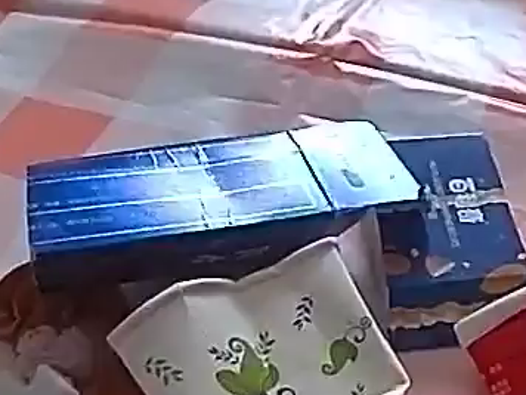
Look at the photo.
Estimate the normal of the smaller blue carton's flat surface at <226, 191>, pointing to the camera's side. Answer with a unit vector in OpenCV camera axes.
(0.10, -0.79, -0.61)

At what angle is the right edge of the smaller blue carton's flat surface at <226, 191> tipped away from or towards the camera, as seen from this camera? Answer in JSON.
{"direction": "away", "degrees": 7}

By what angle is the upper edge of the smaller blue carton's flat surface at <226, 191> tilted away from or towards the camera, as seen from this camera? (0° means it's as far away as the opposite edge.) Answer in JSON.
{"direction": "away", "degrees": 52}

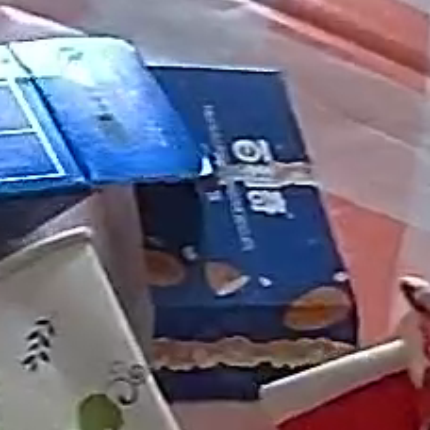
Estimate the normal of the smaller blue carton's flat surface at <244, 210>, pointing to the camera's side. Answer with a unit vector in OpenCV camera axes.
(0.24, -0.68, -0.70)

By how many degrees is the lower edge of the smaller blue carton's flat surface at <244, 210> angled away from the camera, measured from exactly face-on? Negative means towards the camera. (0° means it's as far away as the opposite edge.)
-45

